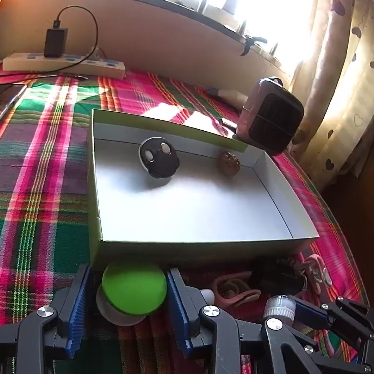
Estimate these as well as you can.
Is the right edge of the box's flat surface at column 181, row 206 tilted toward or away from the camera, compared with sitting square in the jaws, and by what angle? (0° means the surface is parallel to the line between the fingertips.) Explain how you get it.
Normal (right, down, forward): x=0.44, y=-0.68, z=-0.59
Line between the fingertips: x=0.96, y=0.03, z=0.28
Result: Away by 14°.
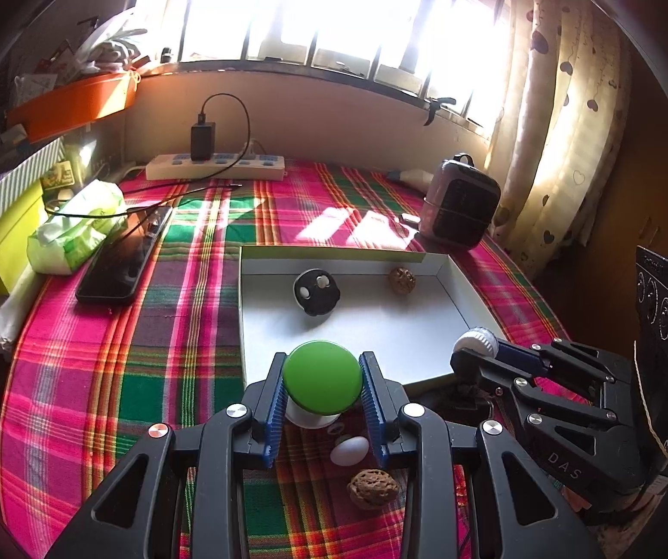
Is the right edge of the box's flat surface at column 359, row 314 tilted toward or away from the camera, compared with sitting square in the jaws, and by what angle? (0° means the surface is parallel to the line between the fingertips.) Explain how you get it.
Normal (right, down, forward): x=0.24, y=-0.71, z=-0.66
Line between the fingertips: x=1.00, y=0.01, z=0.05
Result: Away by 12°.
